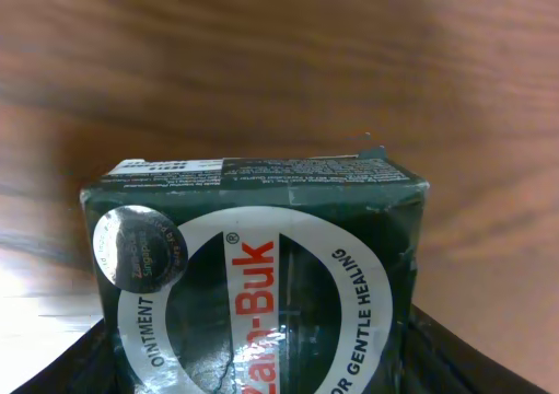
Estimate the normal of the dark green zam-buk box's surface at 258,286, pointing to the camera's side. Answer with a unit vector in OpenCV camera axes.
(0.11, 0.28, -0.95)

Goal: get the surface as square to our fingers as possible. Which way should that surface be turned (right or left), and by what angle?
Turn it left by 1°.

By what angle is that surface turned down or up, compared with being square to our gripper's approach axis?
Up by 8°.

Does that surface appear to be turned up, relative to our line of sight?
No.

